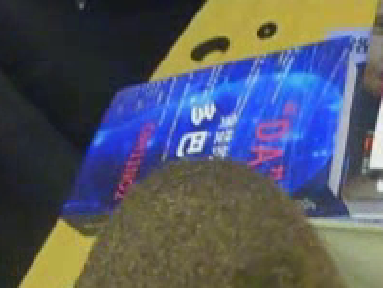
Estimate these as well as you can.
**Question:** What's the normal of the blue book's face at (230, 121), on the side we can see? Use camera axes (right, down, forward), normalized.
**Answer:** [-0.54, -0.59, -0.60]

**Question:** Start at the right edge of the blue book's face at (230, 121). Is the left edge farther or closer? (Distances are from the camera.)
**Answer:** farther

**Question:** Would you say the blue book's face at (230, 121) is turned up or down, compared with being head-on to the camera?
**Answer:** up

